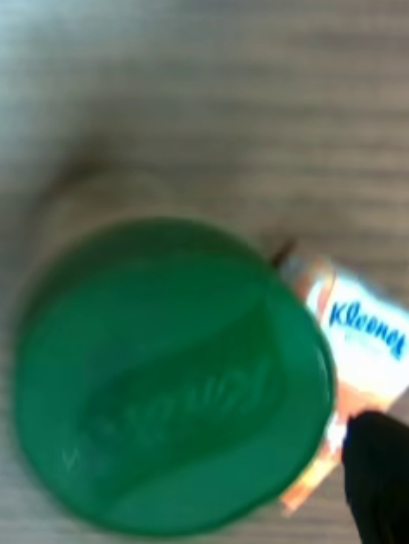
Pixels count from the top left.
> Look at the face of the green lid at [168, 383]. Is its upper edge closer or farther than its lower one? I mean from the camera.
closer
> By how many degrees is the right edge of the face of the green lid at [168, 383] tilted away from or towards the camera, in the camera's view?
13° away from the camera
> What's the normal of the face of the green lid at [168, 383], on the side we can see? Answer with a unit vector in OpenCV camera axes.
[0.26, 0.35, -0.90]
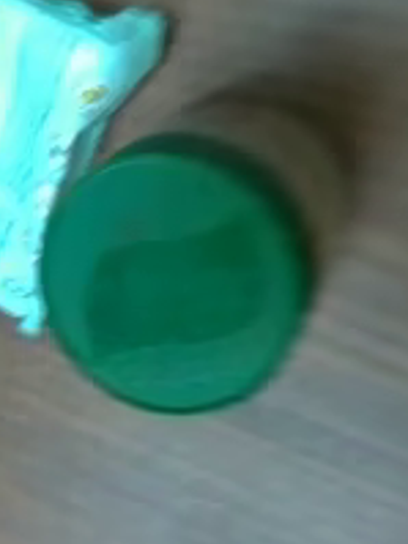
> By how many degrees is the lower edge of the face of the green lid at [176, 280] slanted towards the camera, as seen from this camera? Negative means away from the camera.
-20
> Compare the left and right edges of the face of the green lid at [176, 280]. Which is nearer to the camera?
the right edge
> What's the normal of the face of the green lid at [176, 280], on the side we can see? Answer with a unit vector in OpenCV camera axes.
[-0.26, 0.32, -0.91]
